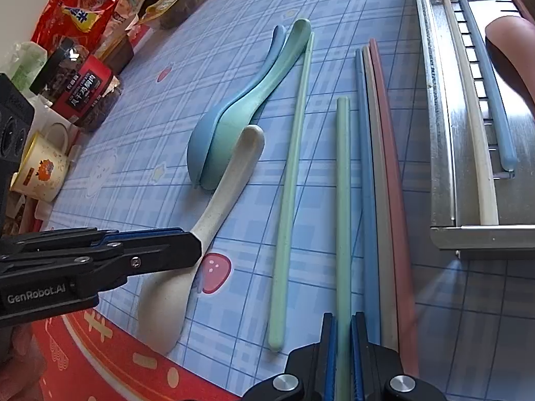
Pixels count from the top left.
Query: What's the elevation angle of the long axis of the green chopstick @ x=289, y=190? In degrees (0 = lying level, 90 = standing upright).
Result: 0°
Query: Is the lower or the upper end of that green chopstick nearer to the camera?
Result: The lower end
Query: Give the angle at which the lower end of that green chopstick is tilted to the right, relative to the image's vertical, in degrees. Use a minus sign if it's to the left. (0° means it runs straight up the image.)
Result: -7
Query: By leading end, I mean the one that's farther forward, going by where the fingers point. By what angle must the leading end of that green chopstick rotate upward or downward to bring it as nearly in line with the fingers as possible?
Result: Turn it downward by 56°
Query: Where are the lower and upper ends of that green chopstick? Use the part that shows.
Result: x=275, y=350 and x=313, y=32
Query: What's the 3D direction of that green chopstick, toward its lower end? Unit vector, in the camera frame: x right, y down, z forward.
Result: (-0.12, 0.89, -0.43)
